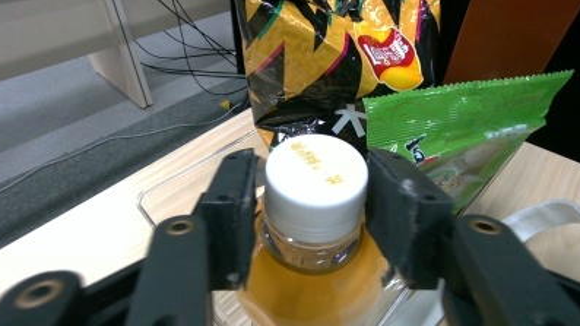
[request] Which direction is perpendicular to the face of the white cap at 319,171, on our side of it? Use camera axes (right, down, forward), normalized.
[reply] x=0.08, y=-0.68, z=-0.73
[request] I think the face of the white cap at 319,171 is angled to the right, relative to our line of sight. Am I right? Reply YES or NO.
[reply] YES
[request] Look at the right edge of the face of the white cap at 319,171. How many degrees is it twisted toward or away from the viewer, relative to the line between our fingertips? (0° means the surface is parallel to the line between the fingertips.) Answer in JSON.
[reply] {"direction": "away", "degrees": 4}
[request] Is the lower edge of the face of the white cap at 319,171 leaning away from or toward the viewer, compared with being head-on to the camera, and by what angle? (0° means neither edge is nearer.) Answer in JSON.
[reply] {"direction": "toward", "degrees": 42}
